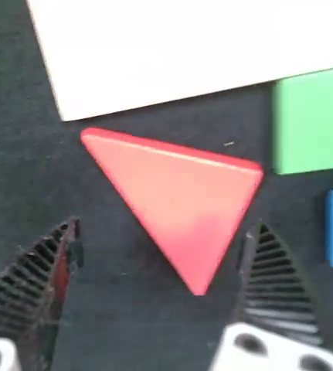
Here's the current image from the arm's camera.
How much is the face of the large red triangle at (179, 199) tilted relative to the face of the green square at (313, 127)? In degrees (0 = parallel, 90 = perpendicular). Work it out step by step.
Normal (right, down, forward): [0.00, 0.50, -0.87]
Other normal: [0.04, 0.49, -0.87]
Result: 2°.
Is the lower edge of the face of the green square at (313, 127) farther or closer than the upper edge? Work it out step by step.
Normal (right, down, forward): [0.04, 0.49, -0.87]
Result: Farther.
